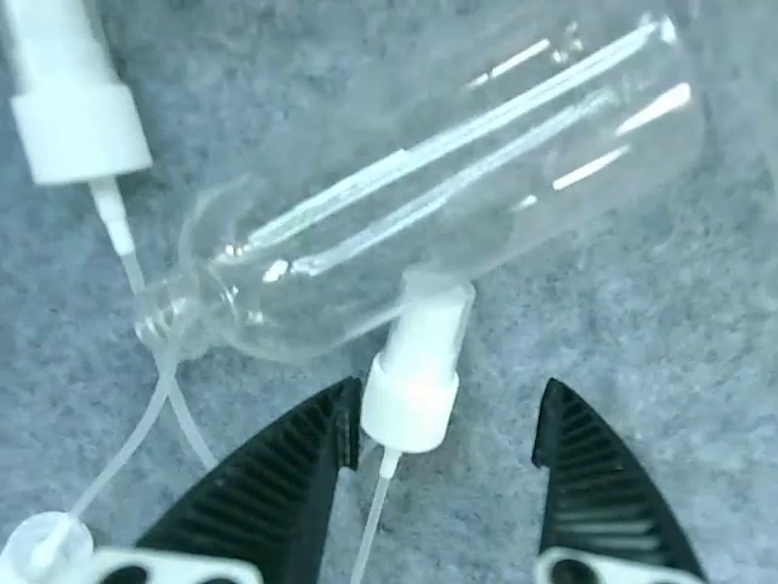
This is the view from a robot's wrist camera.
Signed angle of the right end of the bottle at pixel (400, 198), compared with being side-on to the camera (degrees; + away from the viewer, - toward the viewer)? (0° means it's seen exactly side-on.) -10
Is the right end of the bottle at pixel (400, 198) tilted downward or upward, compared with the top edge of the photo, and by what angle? 27 degrees up
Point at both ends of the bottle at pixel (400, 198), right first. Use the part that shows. (686, 53) and (136, 330)
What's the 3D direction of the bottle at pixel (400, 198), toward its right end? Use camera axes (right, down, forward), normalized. (0.88, -0.41, -0.23)
